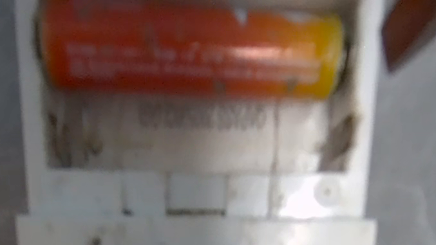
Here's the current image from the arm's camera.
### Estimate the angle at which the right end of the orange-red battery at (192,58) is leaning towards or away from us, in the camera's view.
0 degrees

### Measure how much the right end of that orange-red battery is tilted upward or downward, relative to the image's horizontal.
down by 1 degree

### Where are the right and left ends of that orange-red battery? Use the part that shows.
(345,61) and (40,56)

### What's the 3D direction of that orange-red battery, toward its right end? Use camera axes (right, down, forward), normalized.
(1.00, 0.03, 0.05)

